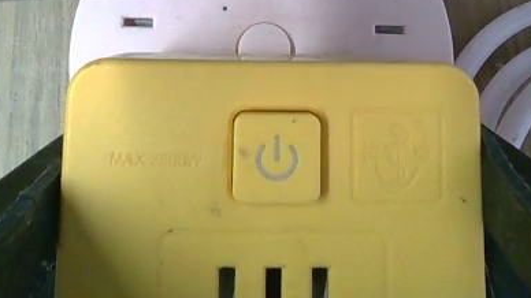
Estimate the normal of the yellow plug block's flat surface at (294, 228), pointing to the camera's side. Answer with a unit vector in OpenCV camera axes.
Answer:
(0.04, 0.18, -0.98)
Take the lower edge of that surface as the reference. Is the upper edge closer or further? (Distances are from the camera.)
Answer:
Closer
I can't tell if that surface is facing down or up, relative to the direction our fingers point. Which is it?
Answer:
Up
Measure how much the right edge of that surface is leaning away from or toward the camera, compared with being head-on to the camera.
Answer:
Away from the camera by 5°
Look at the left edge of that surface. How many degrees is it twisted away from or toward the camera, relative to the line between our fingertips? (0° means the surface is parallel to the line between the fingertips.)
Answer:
Toward the camera by 3°
